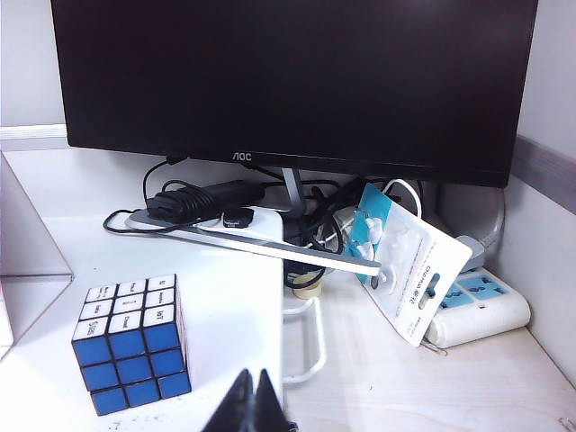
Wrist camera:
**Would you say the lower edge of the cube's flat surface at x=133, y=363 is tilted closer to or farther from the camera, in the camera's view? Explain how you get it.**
Normal (right, down, forward): [0.26, 0.34, -0.90]
Result: farther

